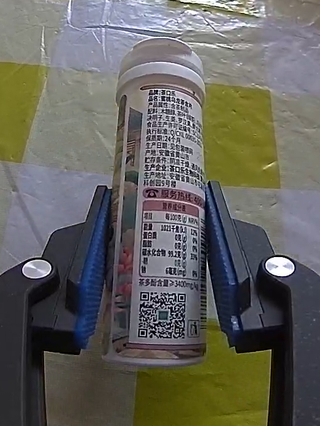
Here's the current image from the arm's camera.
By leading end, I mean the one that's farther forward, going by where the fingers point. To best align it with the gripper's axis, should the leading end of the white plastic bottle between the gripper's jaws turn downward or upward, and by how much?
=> Turn it downward by 41 deg.
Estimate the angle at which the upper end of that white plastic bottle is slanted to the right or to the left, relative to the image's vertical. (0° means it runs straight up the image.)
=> To the right by 1 deg.
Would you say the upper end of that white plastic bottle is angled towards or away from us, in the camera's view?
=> Away from us.
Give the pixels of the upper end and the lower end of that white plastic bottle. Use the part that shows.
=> x=160, y=38 and x=154, y=366
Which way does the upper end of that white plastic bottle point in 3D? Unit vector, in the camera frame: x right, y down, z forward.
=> [0.02, -0.95, 0.31]
